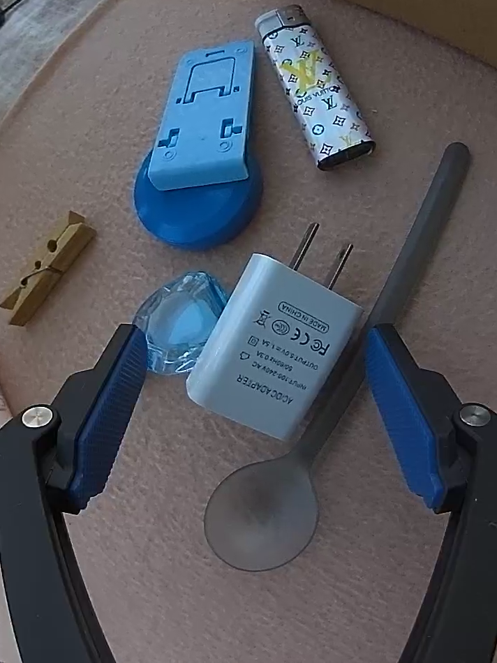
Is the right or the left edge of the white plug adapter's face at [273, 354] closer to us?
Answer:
Left
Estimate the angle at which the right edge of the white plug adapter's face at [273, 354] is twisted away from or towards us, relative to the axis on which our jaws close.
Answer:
10° away
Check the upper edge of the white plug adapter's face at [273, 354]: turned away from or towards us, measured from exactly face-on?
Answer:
Towards
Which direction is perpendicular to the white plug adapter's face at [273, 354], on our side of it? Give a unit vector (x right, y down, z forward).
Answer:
x=0.17, y=0.21, z=-0.96
